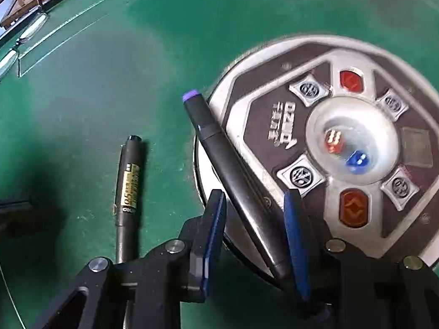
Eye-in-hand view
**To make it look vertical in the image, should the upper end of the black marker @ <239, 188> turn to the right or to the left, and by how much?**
turn it 28° right

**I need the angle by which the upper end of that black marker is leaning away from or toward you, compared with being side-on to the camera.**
22° away

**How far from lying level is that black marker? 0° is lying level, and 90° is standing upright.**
2°

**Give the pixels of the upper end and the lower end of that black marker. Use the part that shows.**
<190, 91> and <292, 282>

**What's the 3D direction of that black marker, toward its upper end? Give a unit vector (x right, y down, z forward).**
x=-0.40, y=-0.81, z=0.42

